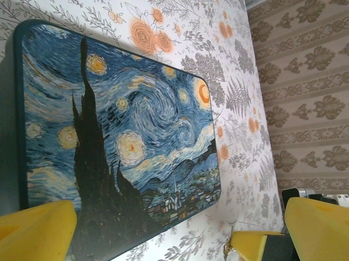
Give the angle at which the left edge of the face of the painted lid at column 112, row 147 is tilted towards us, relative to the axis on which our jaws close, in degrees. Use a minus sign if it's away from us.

51

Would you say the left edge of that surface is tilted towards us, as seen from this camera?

Yes.

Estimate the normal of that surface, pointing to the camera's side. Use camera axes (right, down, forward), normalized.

(0.77, -0.14, -0.63)

